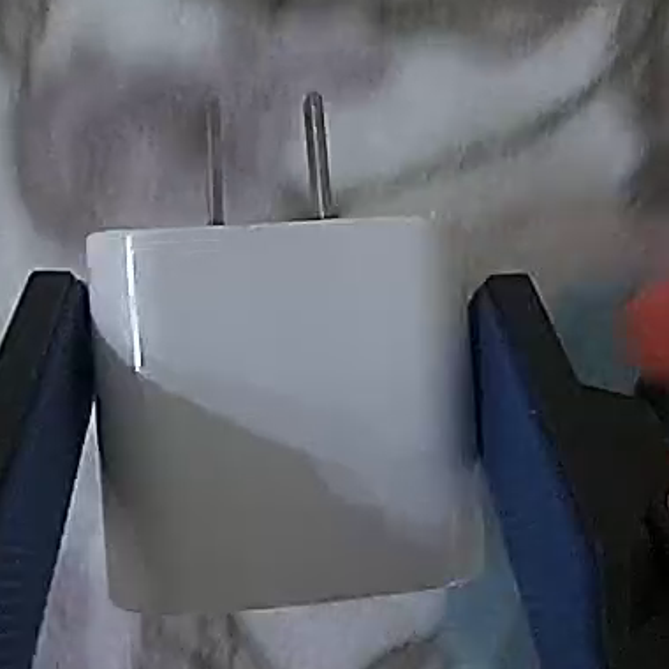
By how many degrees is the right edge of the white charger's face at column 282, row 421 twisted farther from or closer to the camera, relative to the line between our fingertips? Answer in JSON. {"direction": "farther", "degrees": 4}
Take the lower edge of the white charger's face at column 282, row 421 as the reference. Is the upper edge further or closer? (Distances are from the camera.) closer
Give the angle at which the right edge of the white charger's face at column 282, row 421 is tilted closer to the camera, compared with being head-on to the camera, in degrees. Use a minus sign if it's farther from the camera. -5
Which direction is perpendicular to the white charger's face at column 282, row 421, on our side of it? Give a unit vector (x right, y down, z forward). [0.14, 0.19, -0.97]
